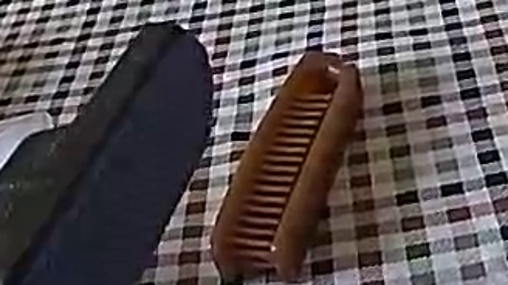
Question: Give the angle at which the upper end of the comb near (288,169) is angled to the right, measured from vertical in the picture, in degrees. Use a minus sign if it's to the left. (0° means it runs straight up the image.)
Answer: 25

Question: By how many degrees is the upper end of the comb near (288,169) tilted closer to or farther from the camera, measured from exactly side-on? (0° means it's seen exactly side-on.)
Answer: 45° farther

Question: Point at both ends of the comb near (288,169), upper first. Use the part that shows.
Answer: (341,54) and (236,284)

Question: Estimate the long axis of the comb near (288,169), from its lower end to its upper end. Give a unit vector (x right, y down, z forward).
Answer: x=0.34, y=-0.63, z=0.70

